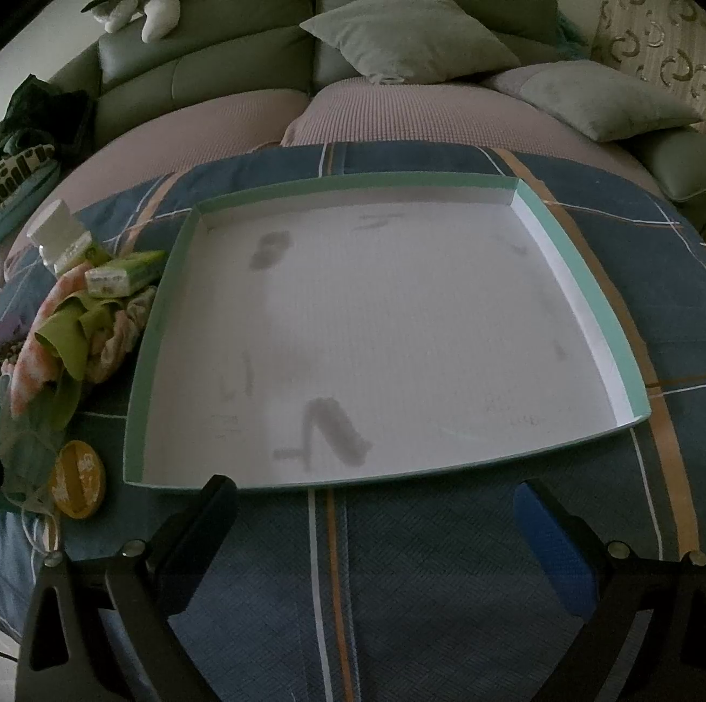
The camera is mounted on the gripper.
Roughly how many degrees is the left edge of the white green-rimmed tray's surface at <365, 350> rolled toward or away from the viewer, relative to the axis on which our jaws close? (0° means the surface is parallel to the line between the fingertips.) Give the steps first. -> Normal (right, down, forward): [-0.06, -0.52, -0.86]
Line between the fingertips: [1.00, 0.00, -0.06]
Result: 1° away
